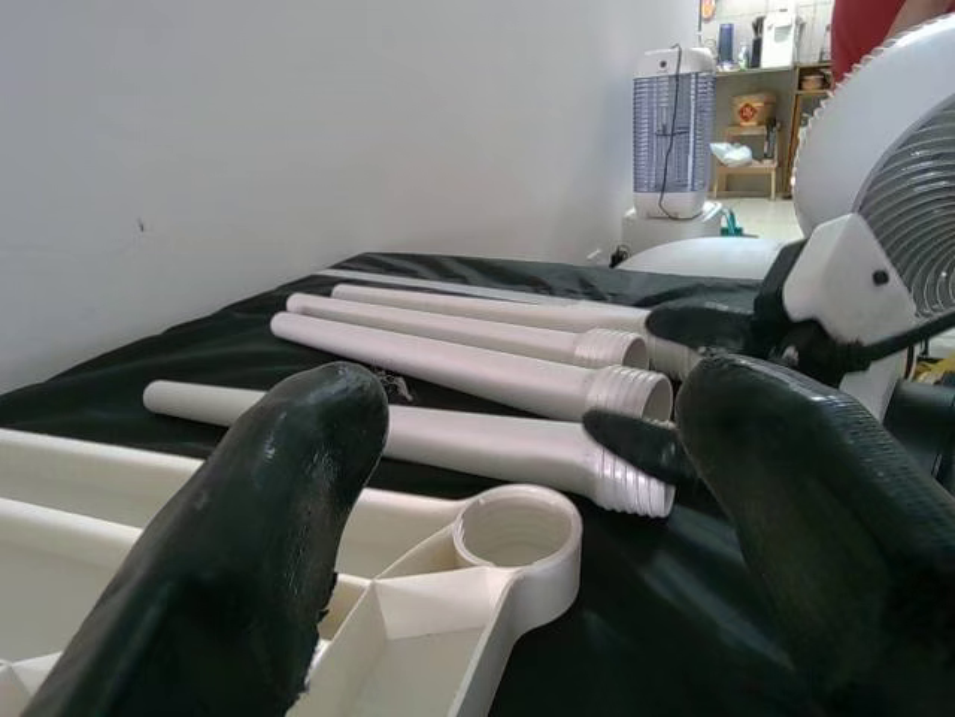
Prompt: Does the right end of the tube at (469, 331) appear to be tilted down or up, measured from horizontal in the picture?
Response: down

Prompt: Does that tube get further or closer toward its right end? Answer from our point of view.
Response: closer

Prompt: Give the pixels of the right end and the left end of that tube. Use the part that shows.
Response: (649, 360) and (287, 302)

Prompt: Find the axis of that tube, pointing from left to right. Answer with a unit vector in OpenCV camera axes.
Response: (0.79, 0.15, -0.60)

